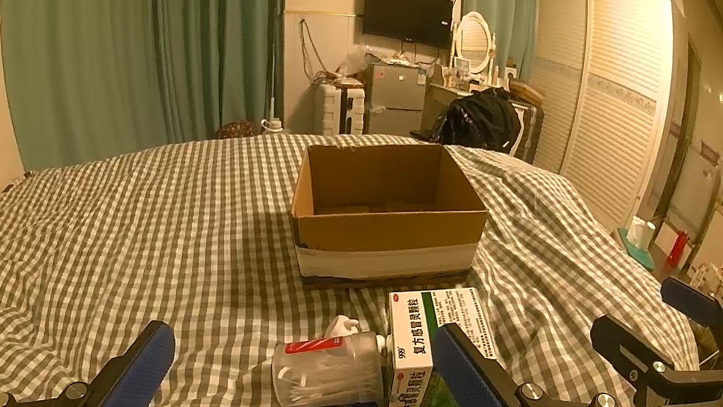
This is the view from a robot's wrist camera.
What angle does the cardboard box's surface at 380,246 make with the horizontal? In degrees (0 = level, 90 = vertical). 90 degrees
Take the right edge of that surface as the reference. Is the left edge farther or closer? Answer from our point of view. closer
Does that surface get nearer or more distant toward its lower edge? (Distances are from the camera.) more distant
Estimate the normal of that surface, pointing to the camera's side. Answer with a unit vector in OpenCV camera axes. x=0.10, y=0.53, z=-0.84
